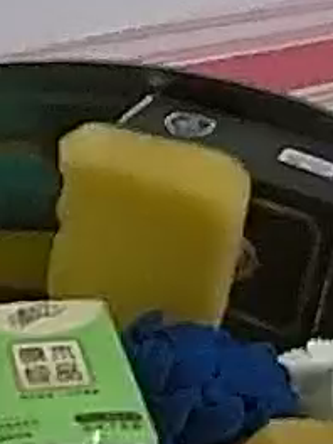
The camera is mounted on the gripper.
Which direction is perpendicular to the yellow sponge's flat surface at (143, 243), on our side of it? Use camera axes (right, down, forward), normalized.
[-0.23, 0.32, -0.92]

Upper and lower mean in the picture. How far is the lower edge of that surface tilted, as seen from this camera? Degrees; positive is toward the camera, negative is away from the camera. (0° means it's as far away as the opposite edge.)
-20

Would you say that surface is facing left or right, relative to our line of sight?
left

